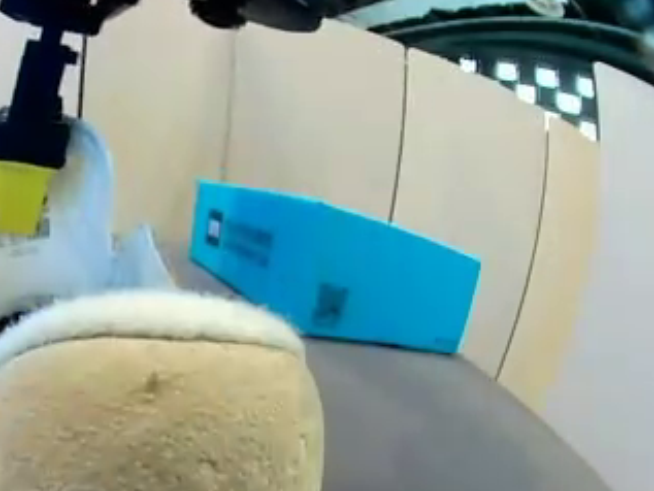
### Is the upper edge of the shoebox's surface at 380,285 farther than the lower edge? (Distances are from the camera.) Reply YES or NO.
NO

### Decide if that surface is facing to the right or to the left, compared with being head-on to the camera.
to the right

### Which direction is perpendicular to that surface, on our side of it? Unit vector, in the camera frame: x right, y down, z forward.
x=0.57, y=0.20, z=-0.80

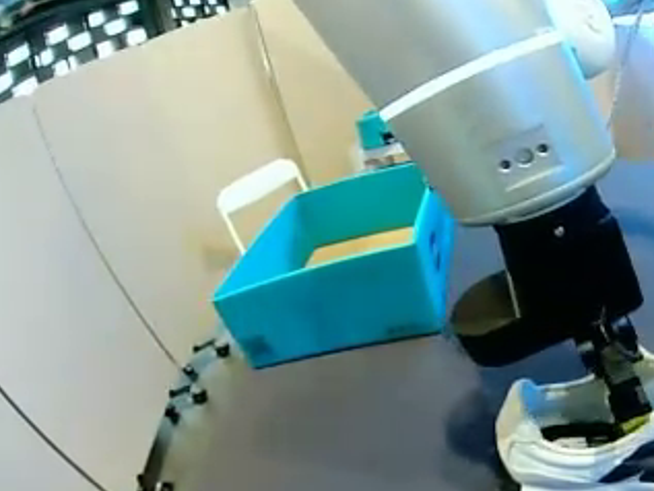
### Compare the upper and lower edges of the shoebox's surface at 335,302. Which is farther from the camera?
the lower edge

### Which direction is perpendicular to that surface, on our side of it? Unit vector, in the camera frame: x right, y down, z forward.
x=-0.24, y=0.49, z=-0.84

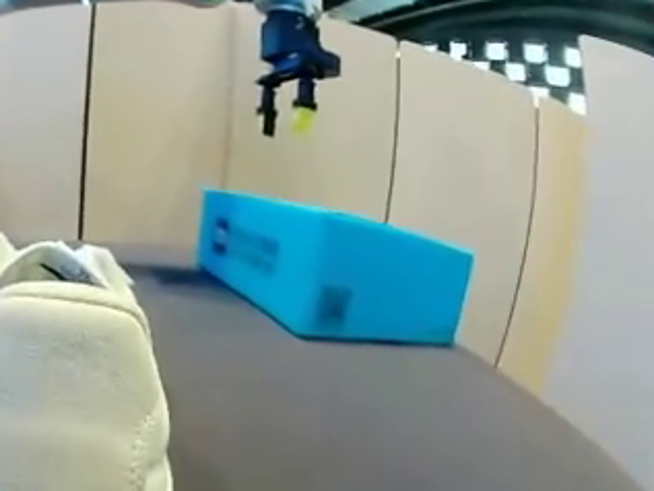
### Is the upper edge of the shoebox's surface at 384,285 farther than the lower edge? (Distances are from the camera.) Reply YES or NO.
NO

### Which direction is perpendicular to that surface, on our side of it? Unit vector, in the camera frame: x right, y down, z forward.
x=0.57, y=0.19, z=-0.80

